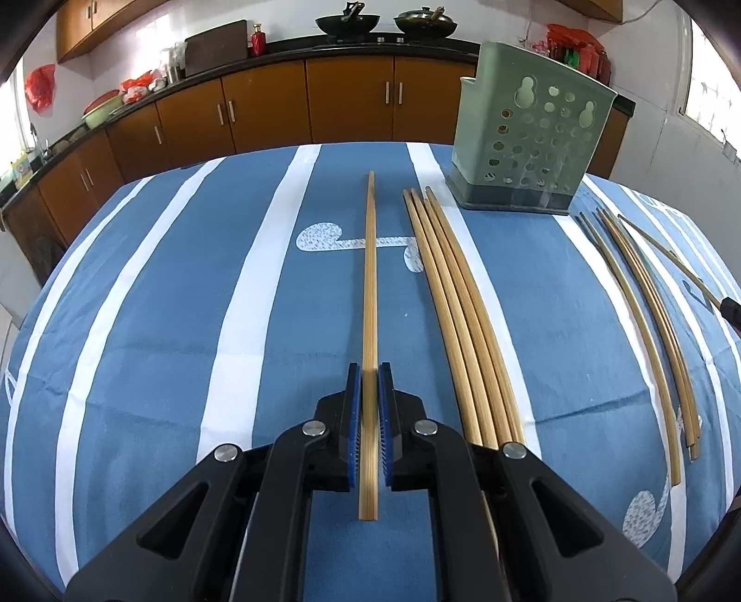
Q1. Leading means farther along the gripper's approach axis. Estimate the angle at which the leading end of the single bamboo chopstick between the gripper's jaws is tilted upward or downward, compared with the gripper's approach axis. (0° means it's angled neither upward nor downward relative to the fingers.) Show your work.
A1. Ends: upper (x=370, y=171); lower (x=369, y=520)
Axis, lower to upper (right, down, forward): x=0.00, y=-0.77, z=0.63
Fingers: x=-0.02, y=-0.27, z=0.96
Result: 35 deg up

